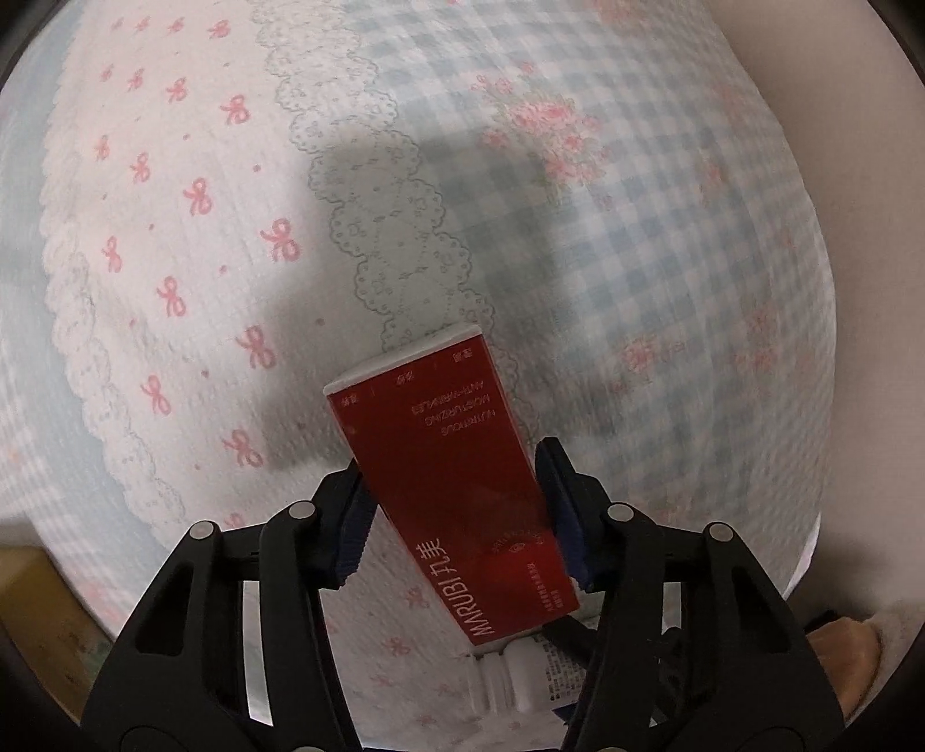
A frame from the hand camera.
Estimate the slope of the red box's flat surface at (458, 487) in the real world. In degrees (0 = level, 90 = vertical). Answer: 6 degrees
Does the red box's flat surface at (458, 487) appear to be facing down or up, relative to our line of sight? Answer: down
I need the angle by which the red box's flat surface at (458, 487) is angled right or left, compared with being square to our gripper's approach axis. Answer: 3 degrees right
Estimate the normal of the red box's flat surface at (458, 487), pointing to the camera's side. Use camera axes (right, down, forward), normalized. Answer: x=0.07, y=0.14, z=-0.99
